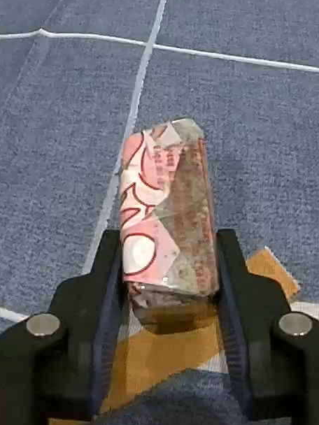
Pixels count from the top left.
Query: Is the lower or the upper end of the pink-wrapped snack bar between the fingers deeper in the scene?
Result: the upper end
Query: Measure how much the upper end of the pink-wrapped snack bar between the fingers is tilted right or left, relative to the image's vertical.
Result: left by 3°
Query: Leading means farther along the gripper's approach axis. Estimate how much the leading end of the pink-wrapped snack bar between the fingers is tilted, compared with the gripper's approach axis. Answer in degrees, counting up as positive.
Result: 41
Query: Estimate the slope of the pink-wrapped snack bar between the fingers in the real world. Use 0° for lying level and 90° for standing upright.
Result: 6°
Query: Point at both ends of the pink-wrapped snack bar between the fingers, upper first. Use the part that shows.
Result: [161, 118] and [172, 329]
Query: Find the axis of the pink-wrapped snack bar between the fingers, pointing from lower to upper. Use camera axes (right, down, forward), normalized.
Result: [-0.04, -0.92, 0.39]
